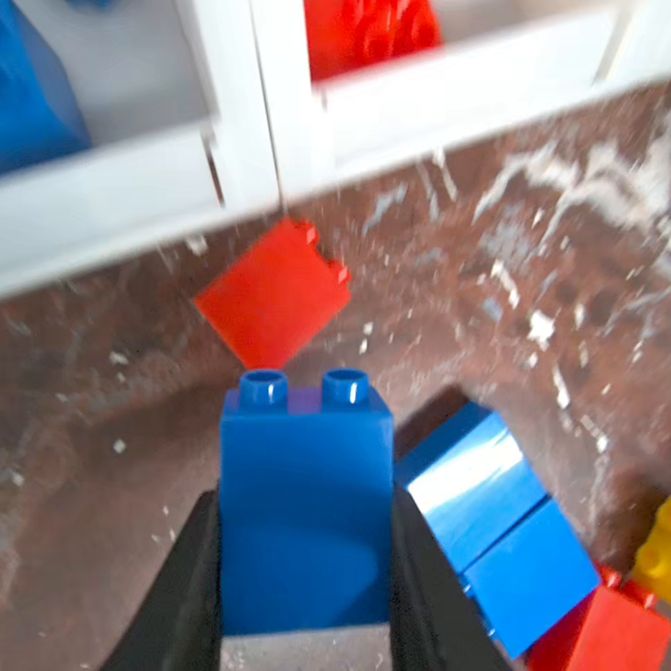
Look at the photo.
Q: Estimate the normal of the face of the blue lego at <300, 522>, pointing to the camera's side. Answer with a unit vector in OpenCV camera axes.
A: (0.13, 0.18, -0.97)
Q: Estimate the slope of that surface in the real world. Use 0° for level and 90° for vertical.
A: 6 degrees
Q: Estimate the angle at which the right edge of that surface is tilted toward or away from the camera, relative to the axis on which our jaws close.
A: away by 3 degrees
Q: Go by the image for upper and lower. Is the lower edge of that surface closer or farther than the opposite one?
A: farther
